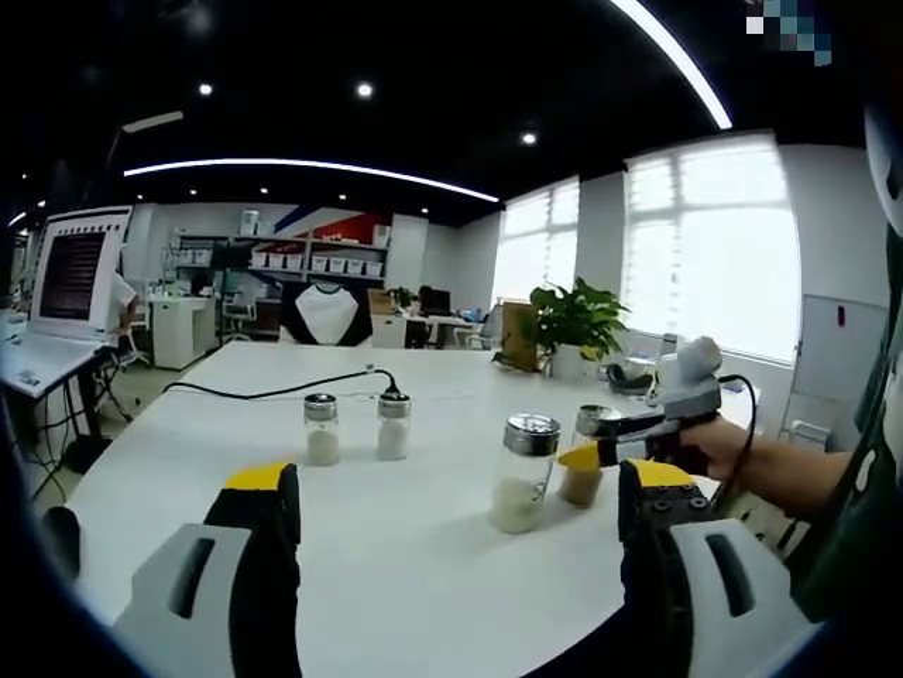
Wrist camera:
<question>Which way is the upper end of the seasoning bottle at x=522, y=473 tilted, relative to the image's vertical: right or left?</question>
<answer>right</answer>
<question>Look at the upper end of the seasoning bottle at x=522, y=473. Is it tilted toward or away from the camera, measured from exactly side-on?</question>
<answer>toward</answer>
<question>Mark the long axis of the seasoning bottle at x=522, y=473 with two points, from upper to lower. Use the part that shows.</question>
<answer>x=532, y=413 and x=509, y=533</answer>
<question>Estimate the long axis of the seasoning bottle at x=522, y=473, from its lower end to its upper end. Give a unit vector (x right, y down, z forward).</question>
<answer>x=0.08, y=-0.99, z=-0.08</answer>
